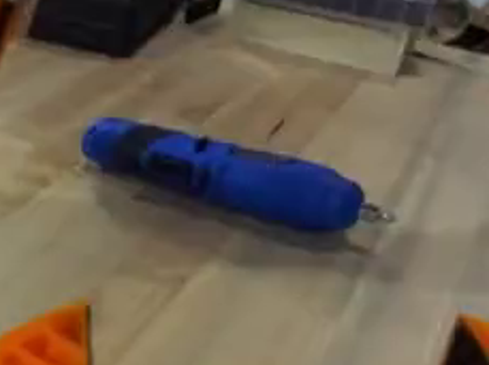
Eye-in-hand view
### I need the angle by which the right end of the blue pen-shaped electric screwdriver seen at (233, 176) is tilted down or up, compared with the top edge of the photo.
15° down

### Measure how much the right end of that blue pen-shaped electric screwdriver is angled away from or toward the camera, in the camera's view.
14° toward the camera

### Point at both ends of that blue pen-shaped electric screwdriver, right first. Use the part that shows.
(391, 219) and (83, 136)

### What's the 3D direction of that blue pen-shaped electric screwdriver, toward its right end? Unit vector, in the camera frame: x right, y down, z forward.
x=0.94, y=0.27, z=-0.22

